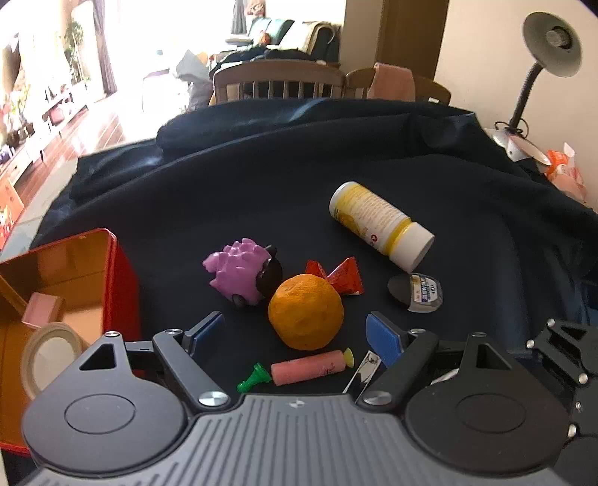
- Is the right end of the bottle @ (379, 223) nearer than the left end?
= yes
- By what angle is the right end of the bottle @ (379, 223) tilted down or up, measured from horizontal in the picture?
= 36 degrees down
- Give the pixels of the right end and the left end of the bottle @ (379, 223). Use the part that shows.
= (423, 257) and (335, 192)
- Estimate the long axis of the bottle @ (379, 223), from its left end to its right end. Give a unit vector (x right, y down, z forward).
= (0.66, 0.58, -0.47)
